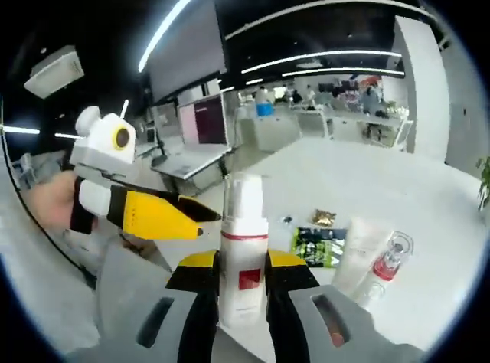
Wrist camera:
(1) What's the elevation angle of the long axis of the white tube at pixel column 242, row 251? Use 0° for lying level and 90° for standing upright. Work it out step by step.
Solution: Ends: lower column 242, row 327; upper column 242, row 173
Axis, upper to lower (right, down, forward): x=0.00, y=0.99, z=-0.13
Up: x=-0.17, y=-0.88, z=-0.45
Result: 54 deg
